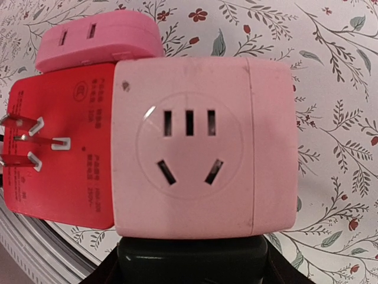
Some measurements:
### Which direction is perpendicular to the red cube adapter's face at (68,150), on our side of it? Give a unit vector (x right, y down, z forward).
(-0.01, -0.10, -1.00)

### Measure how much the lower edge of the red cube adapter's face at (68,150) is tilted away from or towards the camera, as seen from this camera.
4 degrees towards the camera

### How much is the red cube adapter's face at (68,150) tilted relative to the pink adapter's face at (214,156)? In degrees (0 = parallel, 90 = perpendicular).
2 degrees

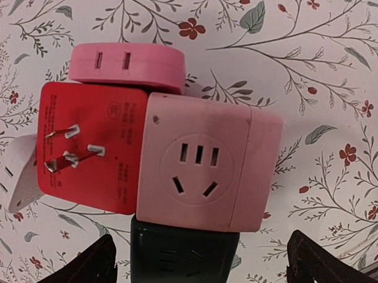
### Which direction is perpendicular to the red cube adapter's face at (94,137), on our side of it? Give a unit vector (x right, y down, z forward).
(-0.01, 0.11, -0.99)

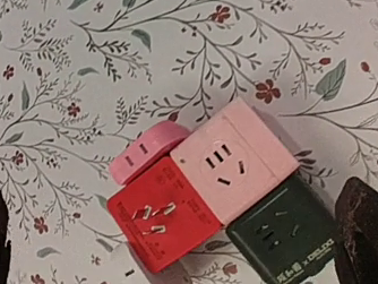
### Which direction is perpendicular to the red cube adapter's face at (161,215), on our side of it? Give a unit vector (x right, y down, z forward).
(-0.31, -0.05, -0.95)

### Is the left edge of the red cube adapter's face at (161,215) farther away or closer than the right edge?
Farther away

